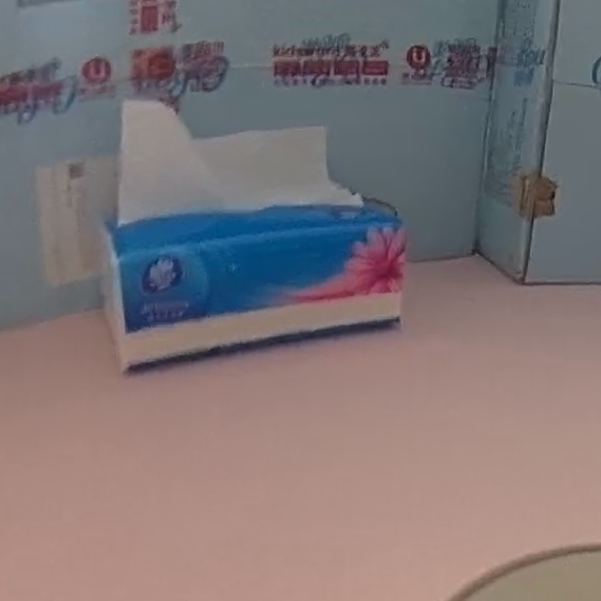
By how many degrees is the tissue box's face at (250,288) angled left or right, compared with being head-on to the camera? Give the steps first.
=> Normal (right, down, forward): [0.34, 0.31, -0.89]
Result: 17 degrees right
